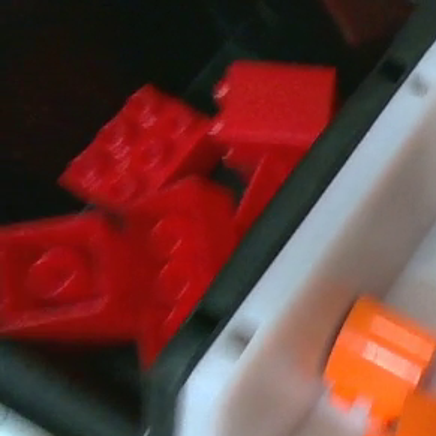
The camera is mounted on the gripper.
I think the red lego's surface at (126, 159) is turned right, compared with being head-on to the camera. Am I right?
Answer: Nope.
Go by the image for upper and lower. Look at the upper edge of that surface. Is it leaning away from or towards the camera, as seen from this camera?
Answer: Away.
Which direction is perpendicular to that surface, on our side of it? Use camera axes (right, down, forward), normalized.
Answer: x=-0.27, y=-0.39, z=-0.88
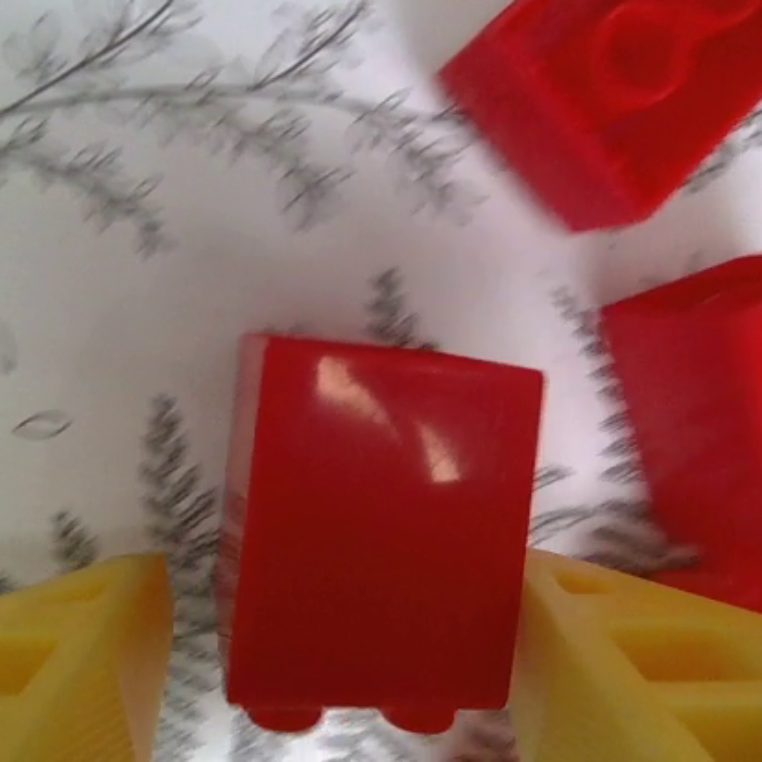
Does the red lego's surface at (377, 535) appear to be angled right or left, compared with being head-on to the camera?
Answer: Right.
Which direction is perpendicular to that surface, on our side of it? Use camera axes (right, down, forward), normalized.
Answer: x=0.19, y=0.08, z=-0.98
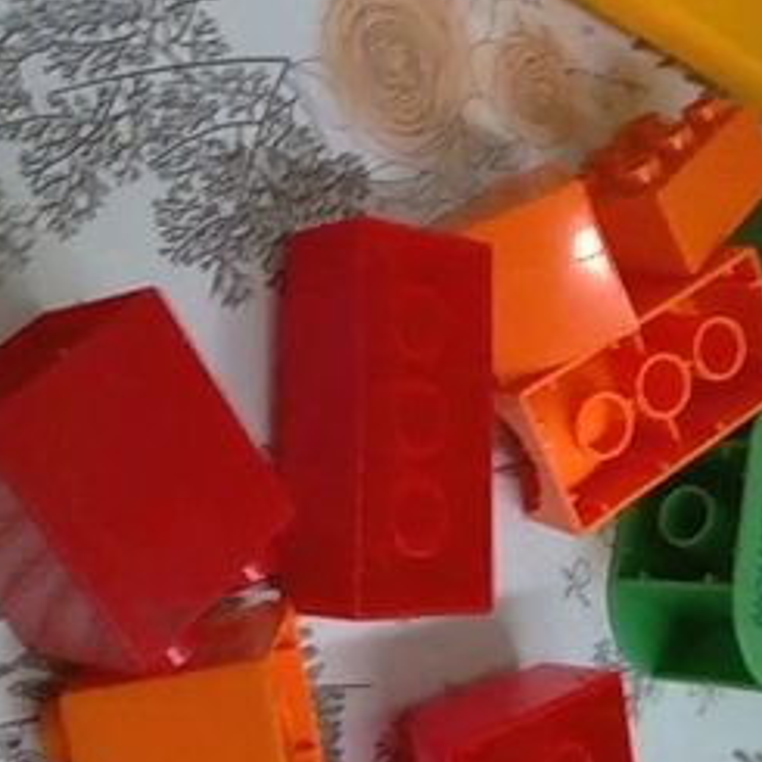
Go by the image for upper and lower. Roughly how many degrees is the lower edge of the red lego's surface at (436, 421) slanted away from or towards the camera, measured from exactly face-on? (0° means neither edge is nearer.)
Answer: 2 degrees towards.
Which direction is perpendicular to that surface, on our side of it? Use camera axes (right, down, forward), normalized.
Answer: x=0.66, y=-0.05, z=-0.75
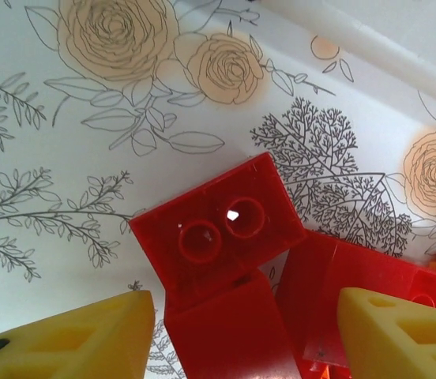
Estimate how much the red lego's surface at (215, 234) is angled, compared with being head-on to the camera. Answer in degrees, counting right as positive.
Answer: 7
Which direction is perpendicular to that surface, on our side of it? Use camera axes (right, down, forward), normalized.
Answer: x=0.13, y=0.06, z=-0.99
